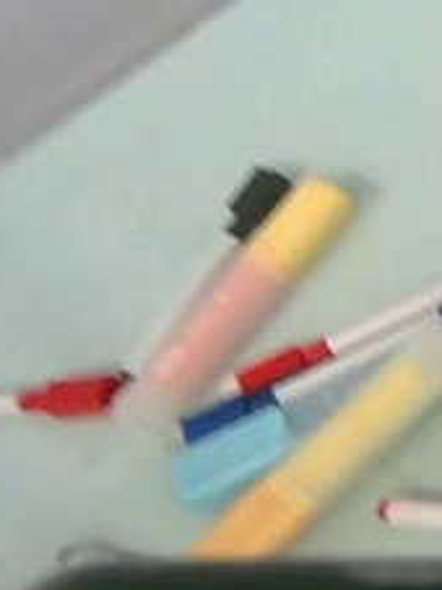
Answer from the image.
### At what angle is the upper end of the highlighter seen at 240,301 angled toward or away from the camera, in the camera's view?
4 degrees away from the camera

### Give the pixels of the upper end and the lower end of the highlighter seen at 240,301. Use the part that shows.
337,187 and 134,426

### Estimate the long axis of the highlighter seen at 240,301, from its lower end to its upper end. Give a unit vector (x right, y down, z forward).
x=0.57, y=-0.82, z=0.07

